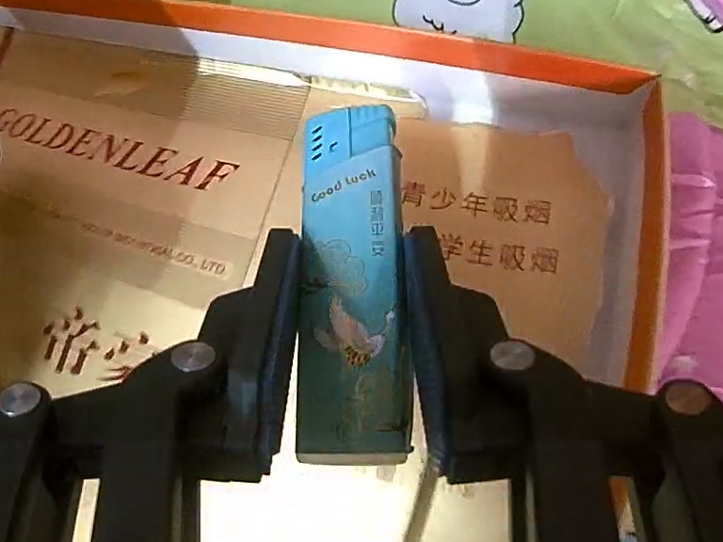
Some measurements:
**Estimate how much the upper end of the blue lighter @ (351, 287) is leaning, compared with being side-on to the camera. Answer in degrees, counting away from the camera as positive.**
18

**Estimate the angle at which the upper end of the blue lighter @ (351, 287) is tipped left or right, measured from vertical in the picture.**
0 degrees

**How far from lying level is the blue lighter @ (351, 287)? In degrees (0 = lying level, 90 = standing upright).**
2 degrees

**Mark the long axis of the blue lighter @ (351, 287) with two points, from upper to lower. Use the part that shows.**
(353, 105) and (350, 466)

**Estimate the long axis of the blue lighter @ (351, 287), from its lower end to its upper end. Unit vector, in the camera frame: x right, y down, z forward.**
[0.00, -0.95, 0.30]

